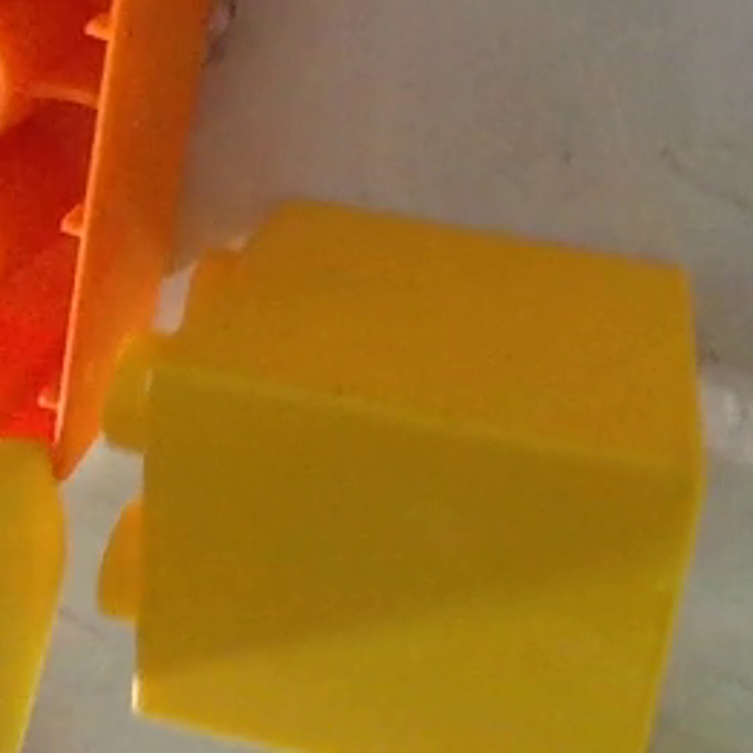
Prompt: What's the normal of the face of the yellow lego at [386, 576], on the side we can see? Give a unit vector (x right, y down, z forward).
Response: (-0.20, 0.52, -0.83)

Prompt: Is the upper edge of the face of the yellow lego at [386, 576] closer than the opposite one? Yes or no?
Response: yes

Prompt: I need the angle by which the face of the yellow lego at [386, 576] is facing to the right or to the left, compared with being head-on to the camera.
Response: left by 14°

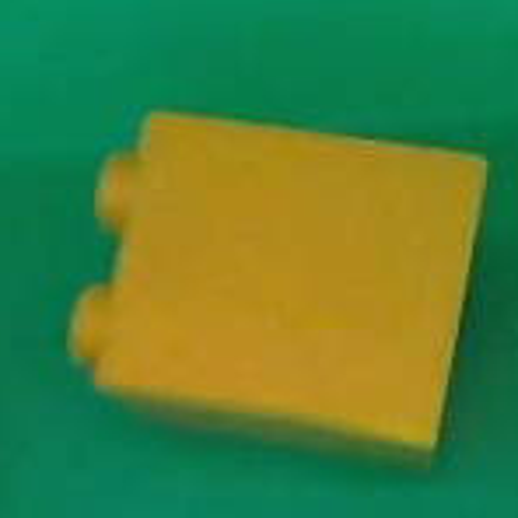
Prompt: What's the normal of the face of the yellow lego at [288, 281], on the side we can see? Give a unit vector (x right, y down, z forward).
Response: (-0.09, -0.22, -0.97)

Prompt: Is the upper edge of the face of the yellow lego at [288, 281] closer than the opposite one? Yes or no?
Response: no

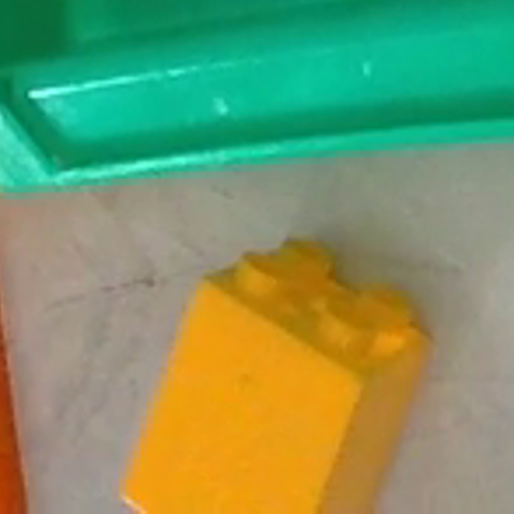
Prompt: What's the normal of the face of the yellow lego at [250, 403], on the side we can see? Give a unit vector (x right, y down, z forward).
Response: (-0.44, 0.09, -0.89)

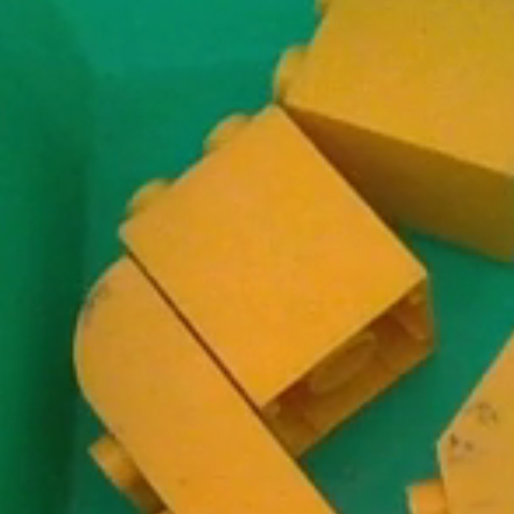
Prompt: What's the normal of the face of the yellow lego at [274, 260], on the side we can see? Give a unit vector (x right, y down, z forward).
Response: (-0.13, -0.41, -0.90)

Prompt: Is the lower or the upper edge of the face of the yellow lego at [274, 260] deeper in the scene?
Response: upper

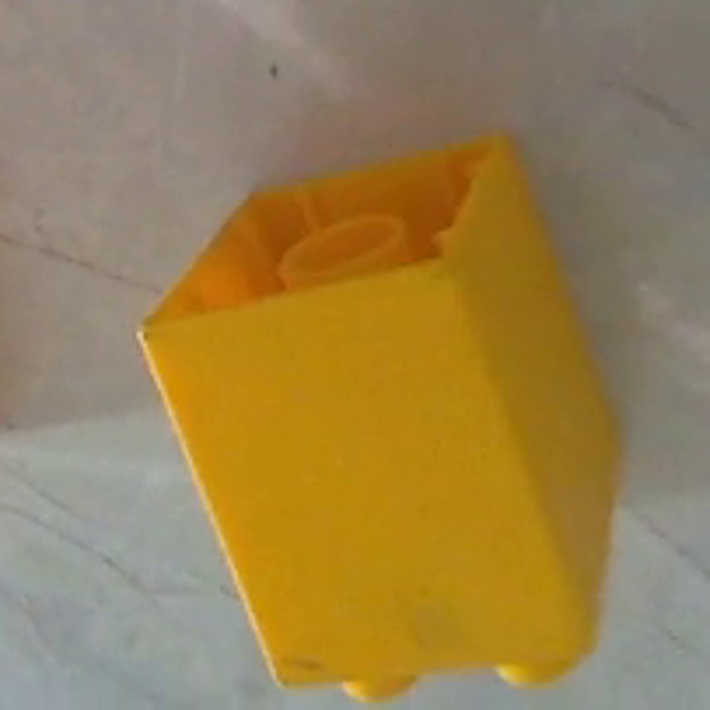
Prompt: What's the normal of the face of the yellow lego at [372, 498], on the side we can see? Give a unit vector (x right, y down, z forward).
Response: (-0.23, 0.49, -0.84)

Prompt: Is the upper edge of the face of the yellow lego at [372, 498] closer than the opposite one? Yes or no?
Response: yes

